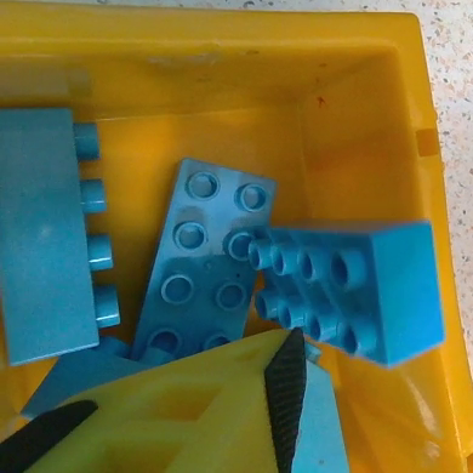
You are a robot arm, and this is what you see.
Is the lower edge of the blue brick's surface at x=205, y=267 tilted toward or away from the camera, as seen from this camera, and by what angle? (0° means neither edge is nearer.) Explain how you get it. Normal (right, down, forward): [0.22, 0.04, -0.97]
Result: Away by 6°.
